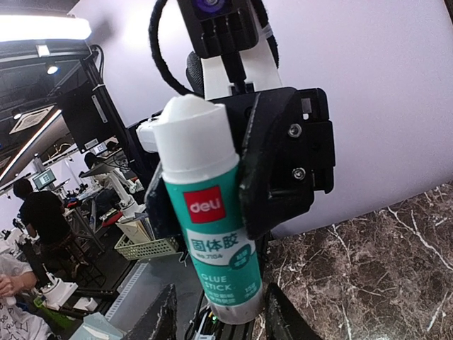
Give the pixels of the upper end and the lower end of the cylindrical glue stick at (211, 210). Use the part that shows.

(182, 95) and (242, 323)

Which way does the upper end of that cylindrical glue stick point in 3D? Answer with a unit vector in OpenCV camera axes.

x=-0.21, y=-0.93, z=-0.29

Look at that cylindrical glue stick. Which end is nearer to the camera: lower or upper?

the upper end

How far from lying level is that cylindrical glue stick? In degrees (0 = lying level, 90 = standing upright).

78 degrees

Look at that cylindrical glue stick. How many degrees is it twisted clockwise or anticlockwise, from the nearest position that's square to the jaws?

anticlockwise by 12 degrees

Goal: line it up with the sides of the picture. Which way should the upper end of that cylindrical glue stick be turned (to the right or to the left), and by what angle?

turn it to the right by 15 degrees

